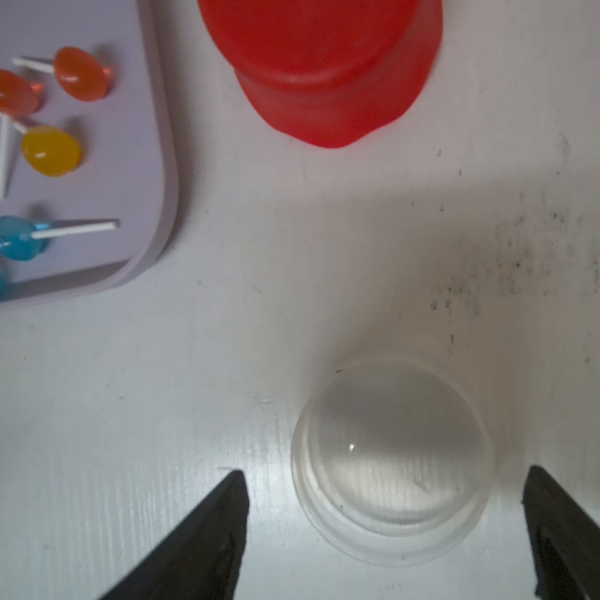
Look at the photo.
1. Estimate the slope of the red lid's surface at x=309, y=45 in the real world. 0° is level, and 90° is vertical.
4 deg
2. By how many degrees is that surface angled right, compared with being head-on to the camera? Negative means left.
-17
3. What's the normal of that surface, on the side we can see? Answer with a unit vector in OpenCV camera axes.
(-0.30, 0.11, -0.95)
